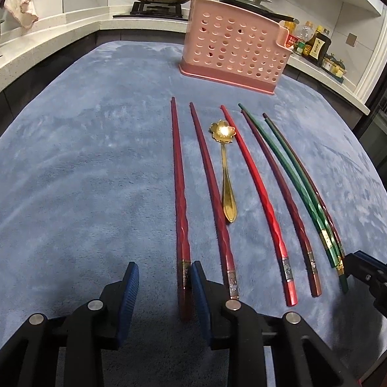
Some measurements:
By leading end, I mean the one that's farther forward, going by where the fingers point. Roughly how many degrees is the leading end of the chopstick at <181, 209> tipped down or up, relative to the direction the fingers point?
Up by 46°.
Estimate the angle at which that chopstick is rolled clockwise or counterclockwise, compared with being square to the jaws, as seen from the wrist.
0°.
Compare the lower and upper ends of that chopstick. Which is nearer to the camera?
The lower end.
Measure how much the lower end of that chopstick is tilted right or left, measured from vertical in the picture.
Right by 3°.
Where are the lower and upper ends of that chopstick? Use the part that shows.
<185, 321> and <172, 97>
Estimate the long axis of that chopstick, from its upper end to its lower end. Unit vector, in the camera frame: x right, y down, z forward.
[0.08, 0.83, -0.56]
